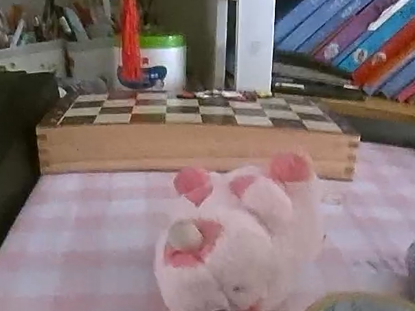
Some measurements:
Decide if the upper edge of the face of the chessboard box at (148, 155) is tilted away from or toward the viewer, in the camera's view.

Toward

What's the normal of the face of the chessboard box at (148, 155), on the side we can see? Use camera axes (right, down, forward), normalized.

[0.05, 0.19, -0.98]

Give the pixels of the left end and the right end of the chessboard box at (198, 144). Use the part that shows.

(38, 153) and (358, 150)

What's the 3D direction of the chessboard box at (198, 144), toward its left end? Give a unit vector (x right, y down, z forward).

[-1.00, 0.01, -0.06]

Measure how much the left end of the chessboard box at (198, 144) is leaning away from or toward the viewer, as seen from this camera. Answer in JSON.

{"direction": "toward", "degrees": 3}

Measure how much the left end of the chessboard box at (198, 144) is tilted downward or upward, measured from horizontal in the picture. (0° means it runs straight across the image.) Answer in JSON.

{"direction": "down", "degrees": 1}

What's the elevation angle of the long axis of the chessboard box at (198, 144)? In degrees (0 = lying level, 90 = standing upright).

2°

